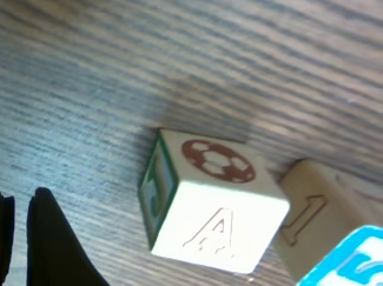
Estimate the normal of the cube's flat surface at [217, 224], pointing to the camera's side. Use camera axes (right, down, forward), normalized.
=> [0.26, 0.50, -0.83]
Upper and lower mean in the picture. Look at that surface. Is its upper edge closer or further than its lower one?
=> closer
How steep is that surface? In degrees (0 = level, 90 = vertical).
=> 3°
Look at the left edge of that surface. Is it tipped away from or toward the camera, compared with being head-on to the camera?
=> toward
